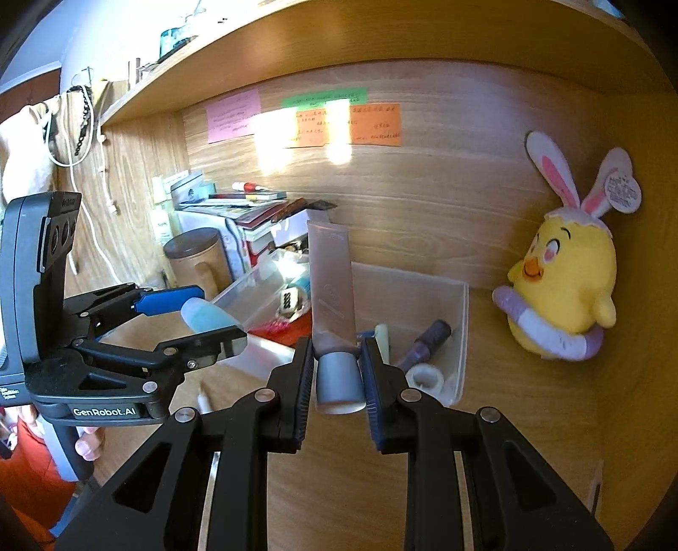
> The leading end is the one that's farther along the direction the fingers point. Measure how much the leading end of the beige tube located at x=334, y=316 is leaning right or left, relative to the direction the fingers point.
left by 4°
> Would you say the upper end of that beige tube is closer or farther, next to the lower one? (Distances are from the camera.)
farther
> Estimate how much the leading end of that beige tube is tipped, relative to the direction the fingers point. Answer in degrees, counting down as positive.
-31
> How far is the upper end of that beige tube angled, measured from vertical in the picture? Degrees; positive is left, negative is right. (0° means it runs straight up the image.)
5
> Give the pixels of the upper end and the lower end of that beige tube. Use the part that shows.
x=326, y=219 and x=342, y=413
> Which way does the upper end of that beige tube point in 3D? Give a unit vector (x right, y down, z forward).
[-0.08, -0.70, 0.71]
